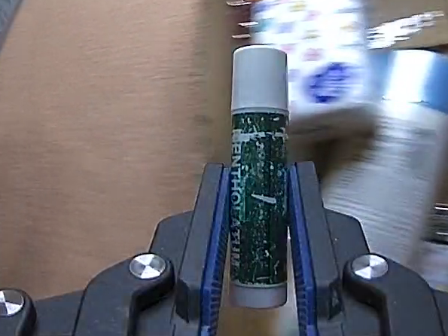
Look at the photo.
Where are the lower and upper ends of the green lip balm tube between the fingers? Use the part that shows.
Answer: (257, 309) and (259, 45)
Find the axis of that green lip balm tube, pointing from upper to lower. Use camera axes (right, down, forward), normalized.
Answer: [-0.03, 0.99, -0.12]
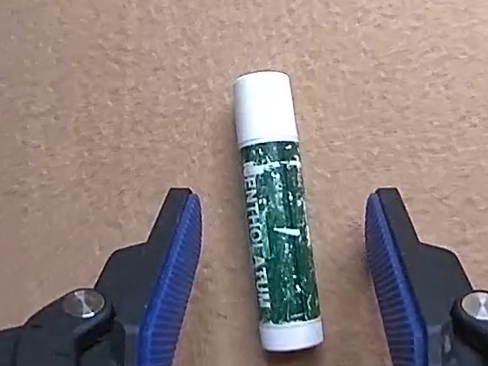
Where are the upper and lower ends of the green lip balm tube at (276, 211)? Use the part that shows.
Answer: (262, 71) and (291, 351)
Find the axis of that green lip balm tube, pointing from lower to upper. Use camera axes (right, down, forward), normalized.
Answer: [-0.09, -0.99, 0.11]
